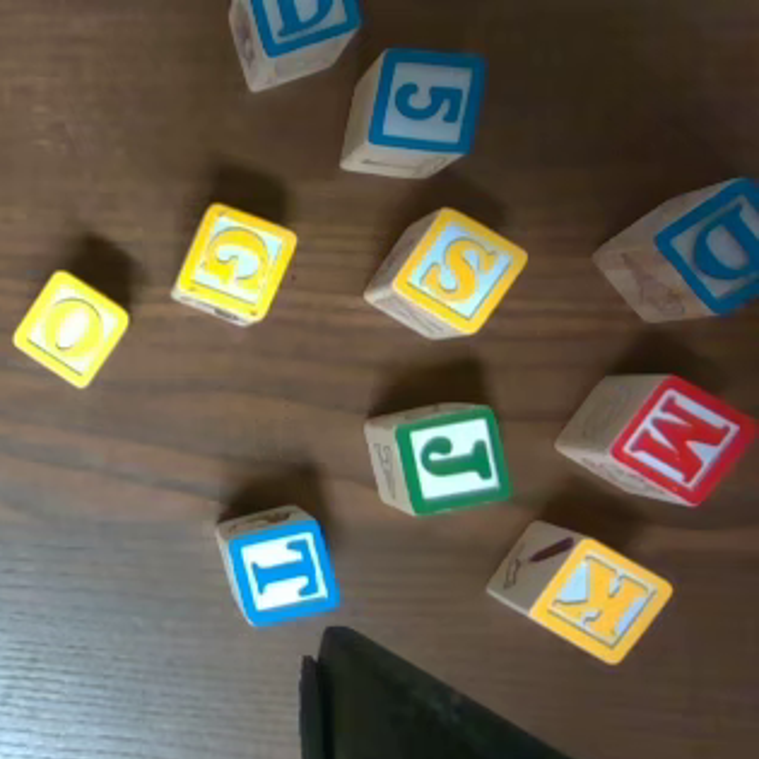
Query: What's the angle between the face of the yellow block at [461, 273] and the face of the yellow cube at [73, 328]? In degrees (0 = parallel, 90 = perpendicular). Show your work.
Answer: Normal (right, down, forward): (0.28, 0.01, -0.96)
Other normal: (0.30, 0.01, -0.95)
Result: 2 degrees
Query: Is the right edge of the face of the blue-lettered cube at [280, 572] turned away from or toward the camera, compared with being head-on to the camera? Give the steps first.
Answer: Normal (right, down, forward): (0.29, -0.01, -0.96)
Result: Away
